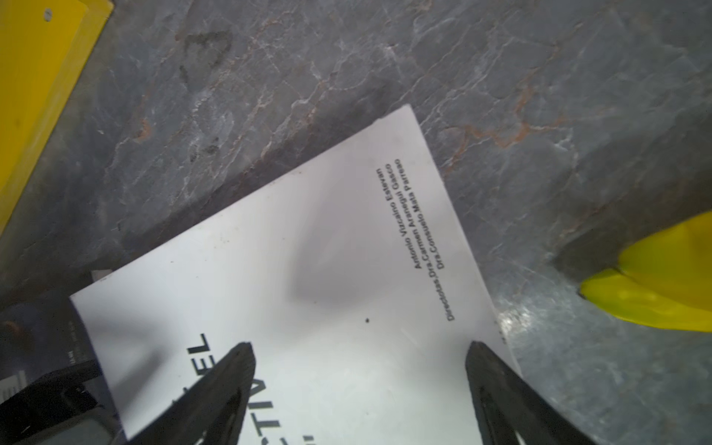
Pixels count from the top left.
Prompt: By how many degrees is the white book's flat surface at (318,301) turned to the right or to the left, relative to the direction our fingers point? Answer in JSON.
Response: {"direction": "left", "degrees": 15}

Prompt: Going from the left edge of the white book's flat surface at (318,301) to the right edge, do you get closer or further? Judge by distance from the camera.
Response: closer

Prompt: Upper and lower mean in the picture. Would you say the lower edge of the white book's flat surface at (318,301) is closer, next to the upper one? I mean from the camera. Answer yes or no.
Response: no

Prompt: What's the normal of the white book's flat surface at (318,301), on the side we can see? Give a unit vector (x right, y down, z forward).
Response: (-0.25, 0.10, -0.96)

